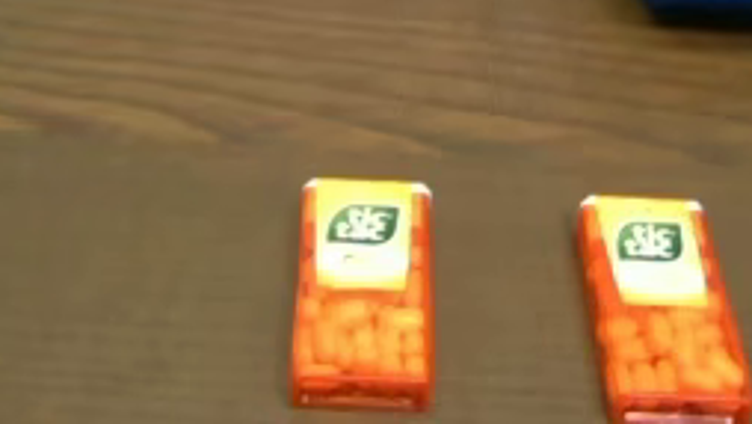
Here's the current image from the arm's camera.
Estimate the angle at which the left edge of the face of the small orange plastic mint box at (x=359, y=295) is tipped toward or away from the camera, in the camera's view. 3° toward
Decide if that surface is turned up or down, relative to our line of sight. up
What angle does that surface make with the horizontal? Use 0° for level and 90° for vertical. 4°
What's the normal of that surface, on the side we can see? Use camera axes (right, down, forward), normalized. x=0.05, y=-0.57, z=-0.82
